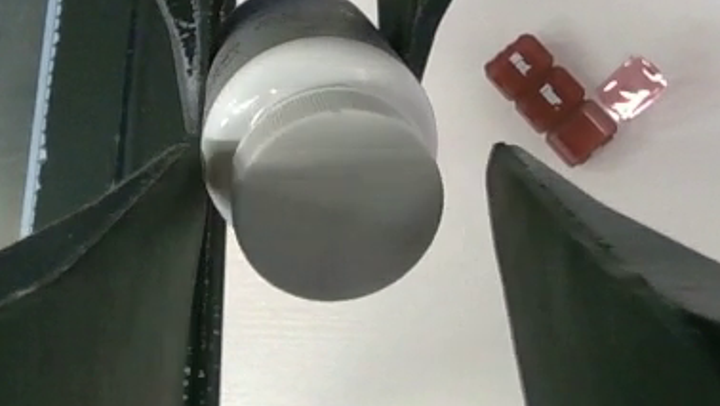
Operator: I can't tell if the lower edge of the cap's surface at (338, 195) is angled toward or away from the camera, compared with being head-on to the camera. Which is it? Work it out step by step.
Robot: Normal (right, down, forward): (0.16, 0.43, -0.89)
Result: away
